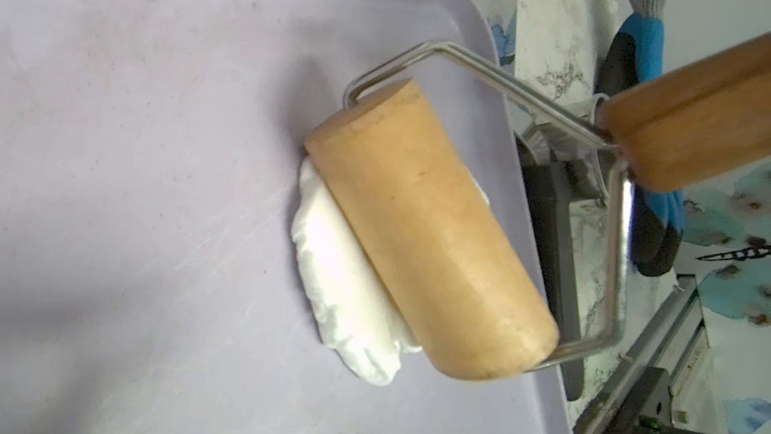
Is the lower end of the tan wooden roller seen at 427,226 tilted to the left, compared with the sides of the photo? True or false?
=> false
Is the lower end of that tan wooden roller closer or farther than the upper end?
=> farther
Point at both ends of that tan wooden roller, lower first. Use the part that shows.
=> 505,376 and 360,99
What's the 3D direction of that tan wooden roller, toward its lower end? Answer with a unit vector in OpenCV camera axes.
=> [0.41, 0.86, 0.30]
